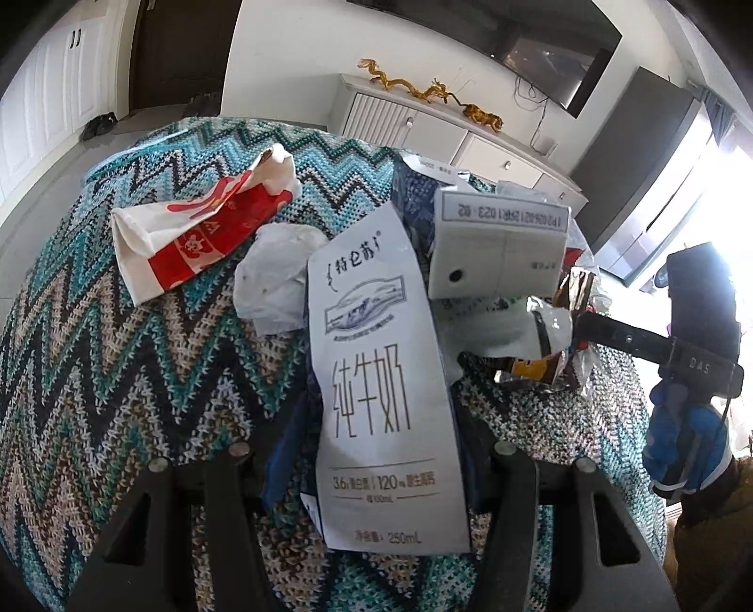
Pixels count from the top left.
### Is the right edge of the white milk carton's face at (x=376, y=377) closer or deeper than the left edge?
Closer.

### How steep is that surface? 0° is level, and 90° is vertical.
50°.

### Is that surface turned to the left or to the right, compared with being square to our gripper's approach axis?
To the left.

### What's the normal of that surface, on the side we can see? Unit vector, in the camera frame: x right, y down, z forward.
(-0.47, -0.32, -0.82)

